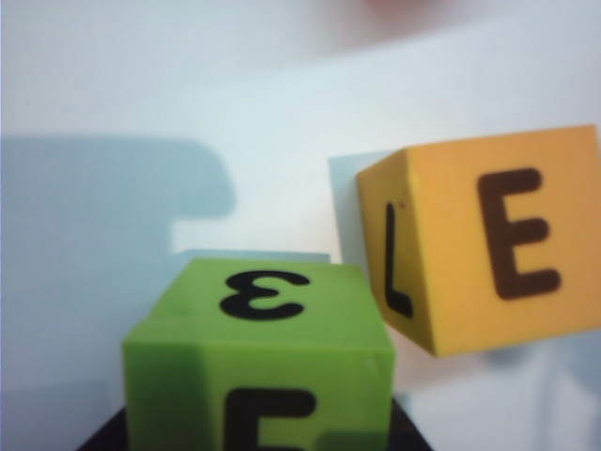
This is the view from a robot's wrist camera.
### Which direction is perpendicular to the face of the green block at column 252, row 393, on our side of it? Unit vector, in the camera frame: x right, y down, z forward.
x=0.01, y=0.19, z=-0.98

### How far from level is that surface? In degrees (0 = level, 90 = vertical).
14 degrees

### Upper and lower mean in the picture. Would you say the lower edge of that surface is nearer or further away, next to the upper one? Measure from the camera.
further away

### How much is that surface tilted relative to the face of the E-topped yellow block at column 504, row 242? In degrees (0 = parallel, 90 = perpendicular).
16 degrees

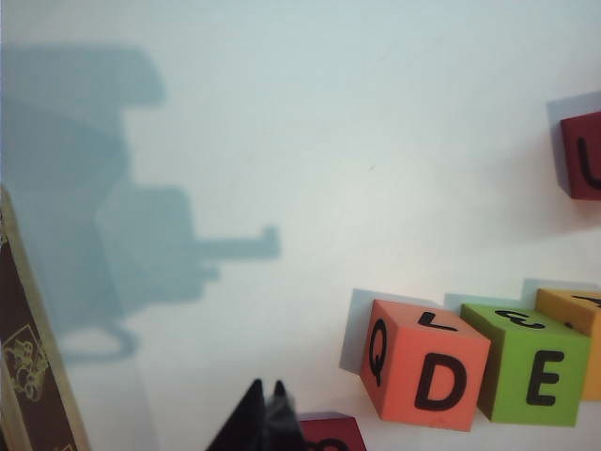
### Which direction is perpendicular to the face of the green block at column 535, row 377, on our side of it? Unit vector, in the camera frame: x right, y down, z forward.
x=0.06, y=0.10, z=-0.99

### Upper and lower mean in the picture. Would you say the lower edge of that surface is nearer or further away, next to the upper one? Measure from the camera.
further away

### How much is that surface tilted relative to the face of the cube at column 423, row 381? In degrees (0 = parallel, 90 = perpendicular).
0 degrees

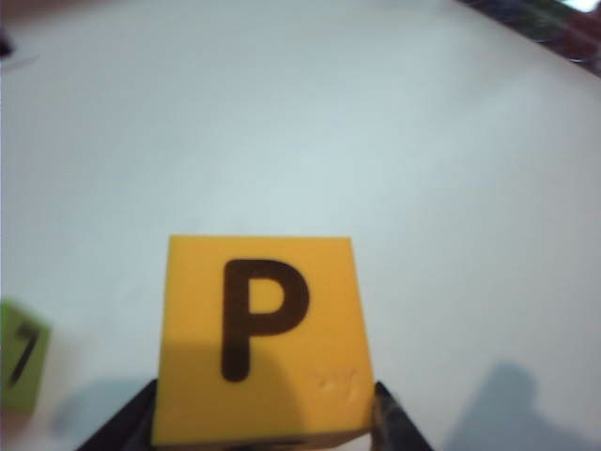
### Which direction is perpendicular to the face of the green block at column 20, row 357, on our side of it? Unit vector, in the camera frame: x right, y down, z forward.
x=0.99, y=-0.04, z=0.12

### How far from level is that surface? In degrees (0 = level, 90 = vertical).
90 degrees

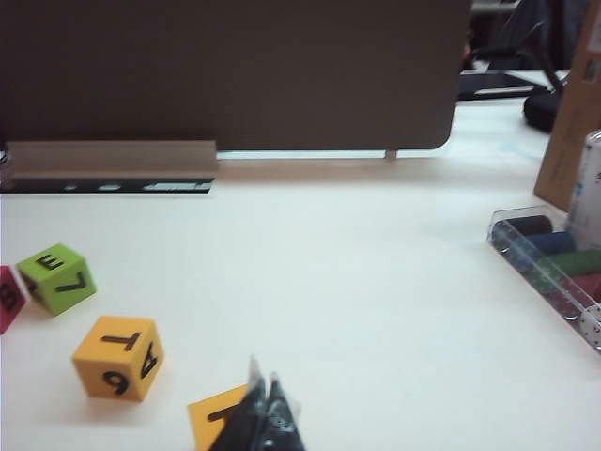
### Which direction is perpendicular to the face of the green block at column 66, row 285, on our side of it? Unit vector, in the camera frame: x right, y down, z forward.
x=0.81, y=0.30, z=-0.50

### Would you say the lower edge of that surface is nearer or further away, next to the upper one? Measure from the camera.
further away

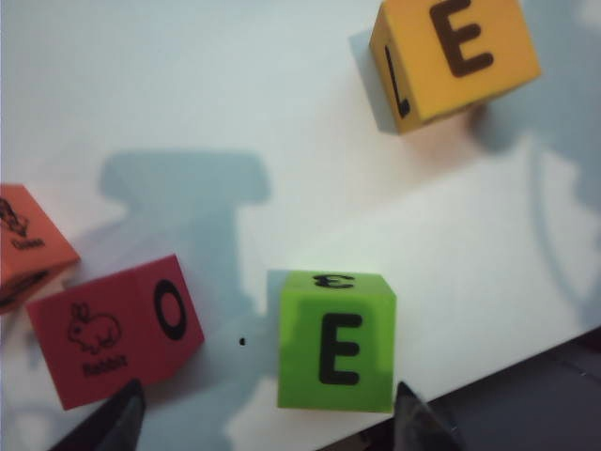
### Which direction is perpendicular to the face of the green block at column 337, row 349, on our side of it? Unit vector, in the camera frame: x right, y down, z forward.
x=-0.05, y=0.04, z=-1.00

